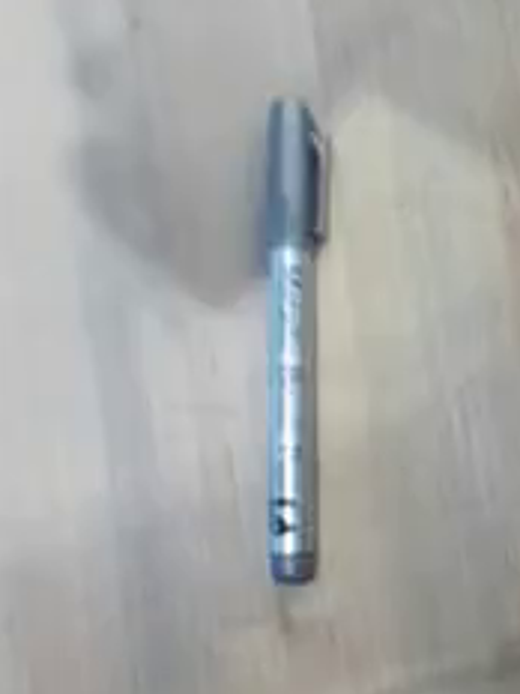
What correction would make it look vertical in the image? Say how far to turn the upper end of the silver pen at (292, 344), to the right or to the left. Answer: 0°
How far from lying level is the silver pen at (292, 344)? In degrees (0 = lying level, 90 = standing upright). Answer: 0°
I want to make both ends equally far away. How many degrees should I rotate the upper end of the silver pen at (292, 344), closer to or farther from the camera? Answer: turn it 10° closer to the camera
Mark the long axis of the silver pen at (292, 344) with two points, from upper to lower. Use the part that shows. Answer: (291, 99) and (293, 582)
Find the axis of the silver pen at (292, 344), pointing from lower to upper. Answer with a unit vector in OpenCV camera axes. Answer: (0.02, -0.99, 0.17)
